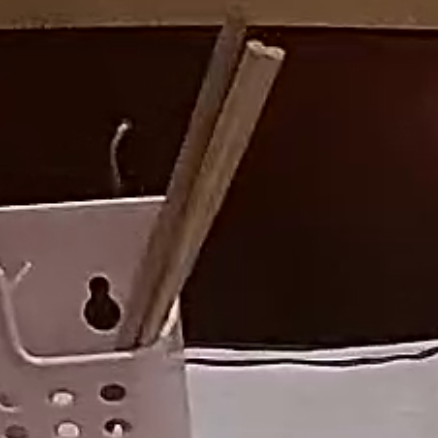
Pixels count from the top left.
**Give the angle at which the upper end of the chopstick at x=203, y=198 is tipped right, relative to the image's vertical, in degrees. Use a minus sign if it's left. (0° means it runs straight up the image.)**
22

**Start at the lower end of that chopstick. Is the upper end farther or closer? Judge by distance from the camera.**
Closer

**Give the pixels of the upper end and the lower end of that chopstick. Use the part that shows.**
x=267, y=44 and x=139, y=353

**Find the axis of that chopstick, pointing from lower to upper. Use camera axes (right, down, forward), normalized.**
(0.31, -0.73, -0.61)

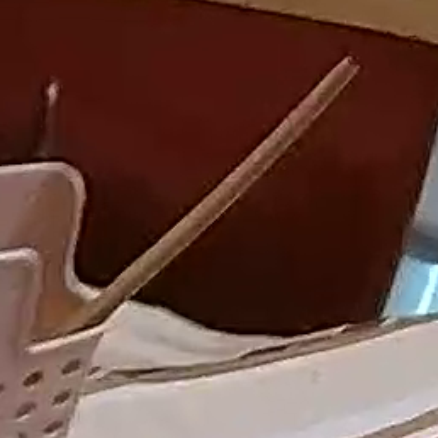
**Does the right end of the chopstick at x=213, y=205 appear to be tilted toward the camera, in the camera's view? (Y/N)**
Y

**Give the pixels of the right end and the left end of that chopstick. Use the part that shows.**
x=356, y=62 and x=62, y=340

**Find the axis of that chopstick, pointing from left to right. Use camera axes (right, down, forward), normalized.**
(0.75, -0.65, -0.16)

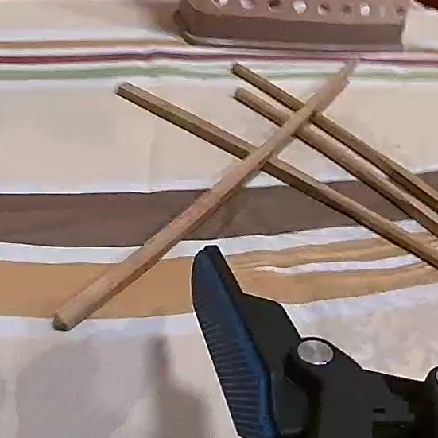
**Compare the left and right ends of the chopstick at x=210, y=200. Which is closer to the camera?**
Left

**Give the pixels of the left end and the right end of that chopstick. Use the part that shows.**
x=54, y=326 and x=356, y=63

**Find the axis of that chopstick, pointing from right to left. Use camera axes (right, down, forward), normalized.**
(-0.57, 0.52, -0.63)

